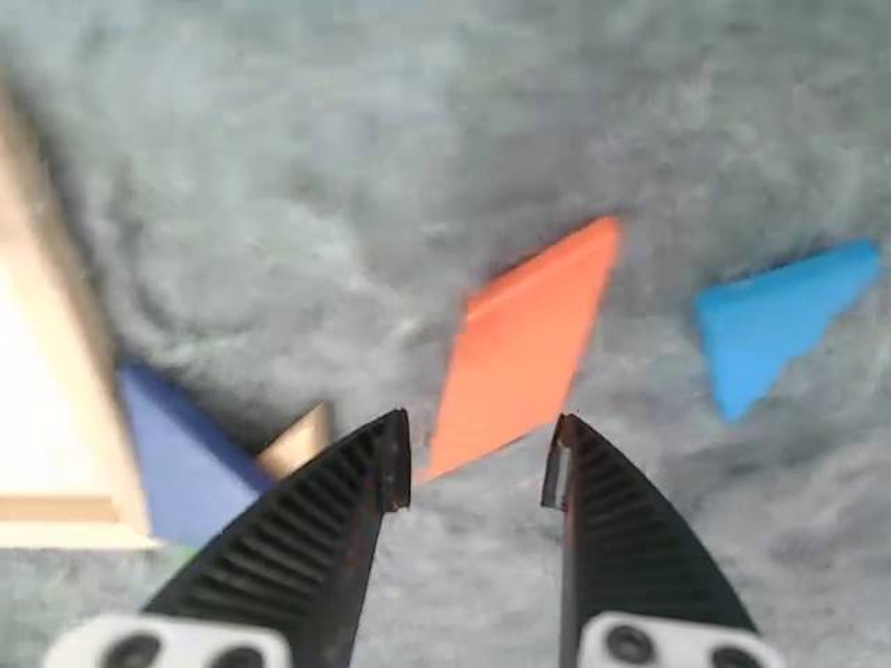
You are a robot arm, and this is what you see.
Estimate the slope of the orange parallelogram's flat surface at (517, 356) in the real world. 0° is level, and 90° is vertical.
3 degrees
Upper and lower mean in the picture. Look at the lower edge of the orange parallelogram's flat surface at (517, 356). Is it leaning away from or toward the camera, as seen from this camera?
away from the camera
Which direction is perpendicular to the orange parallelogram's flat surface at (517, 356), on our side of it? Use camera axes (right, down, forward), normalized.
[-0.02, 0.59, -0.81]
